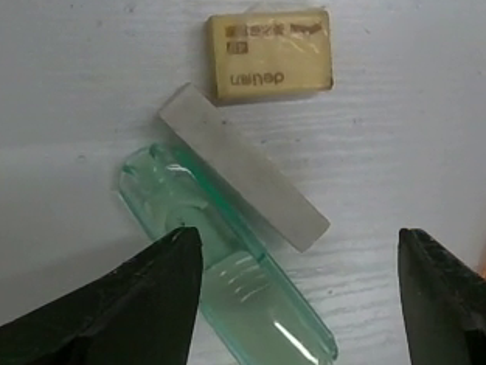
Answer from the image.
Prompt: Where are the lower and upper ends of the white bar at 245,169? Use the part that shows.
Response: 316,240 and 172,95

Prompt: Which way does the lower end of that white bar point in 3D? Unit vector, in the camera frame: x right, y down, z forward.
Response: x=0.69, y=0.69, z=0.22

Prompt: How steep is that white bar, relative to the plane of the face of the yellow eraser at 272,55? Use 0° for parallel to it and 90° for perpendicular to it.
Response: 0°

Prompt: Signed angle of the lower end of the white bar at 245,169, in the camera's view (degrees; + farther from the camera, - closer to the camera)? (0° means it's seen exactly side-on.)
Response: 12

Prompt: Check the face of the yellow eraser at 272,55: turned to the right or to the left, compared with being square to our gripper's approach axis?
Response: To the right

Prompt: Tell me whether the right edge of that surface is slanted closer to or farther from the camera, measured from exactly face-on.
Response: Farther from the camera

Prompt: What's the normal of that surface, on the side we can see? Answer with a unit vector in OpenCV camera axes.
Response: x=0.17, y=0.15, z=-0.97

